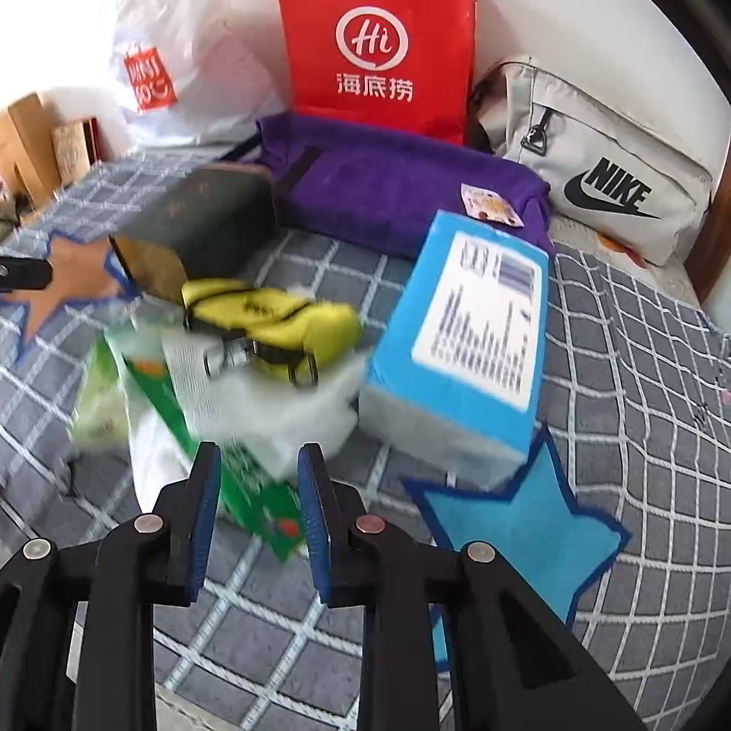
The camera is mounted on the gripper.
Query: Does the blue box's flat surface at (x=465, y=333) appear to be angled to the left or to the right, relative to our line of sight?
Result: right
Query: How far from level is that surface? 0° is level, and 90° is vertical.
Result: 1 degree
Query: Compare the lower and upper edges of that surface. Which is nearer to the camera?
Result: lower
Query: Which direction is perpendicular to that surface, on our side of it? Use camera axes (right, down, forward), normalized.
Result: (0.09, -0.53, -0.84)
